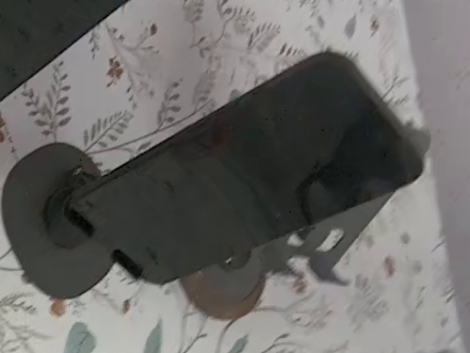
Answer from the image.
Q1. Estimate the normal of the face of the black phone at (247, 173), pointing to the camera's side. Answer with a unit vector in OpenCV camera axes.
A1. x=-0.14, y=0.63, z=-0.76

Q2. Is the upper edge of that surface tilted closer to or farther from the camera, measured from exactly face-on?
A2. closer

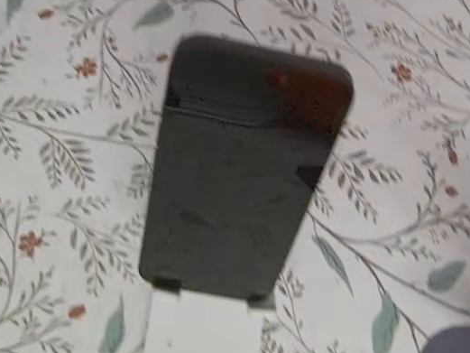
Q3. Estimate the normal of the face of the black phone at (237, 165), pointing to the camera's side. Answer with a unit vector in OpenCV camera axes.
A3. x=-0.08, y=0.70, z=-0.71

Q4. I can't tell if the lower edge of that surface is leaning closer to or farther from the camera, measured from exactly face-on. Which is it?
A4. farther

